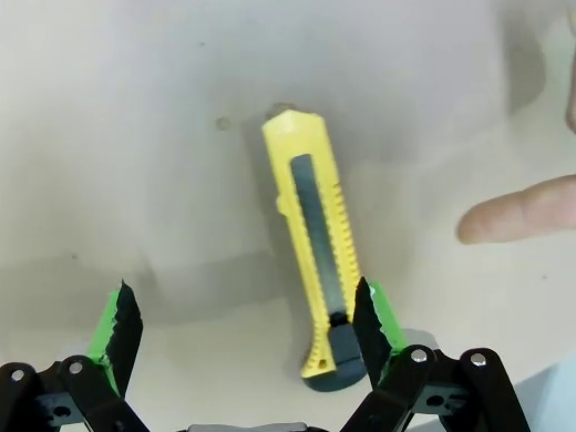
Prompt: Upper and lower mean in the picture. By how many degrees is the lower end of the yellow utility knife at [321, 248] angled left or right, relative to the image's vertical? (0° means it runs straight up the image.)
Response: 10° right

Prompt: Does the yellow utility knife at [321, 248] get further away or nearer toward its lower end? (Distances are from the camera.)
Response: further away

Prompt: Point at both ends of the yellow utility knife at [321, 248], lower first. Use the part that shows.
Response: [343, 389] and [293, 108]

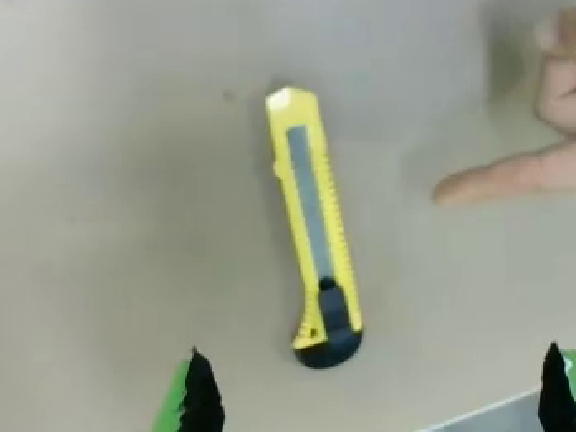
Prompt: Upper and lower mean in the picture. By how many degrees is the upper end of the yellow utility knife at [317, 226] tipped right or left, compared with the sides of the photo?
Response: 10° left

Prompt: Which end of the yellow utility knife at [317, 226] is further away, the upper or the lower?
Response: lower

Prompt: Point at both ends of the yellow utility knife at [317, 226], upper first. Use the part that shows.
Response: [294, 85] and [342, 366]

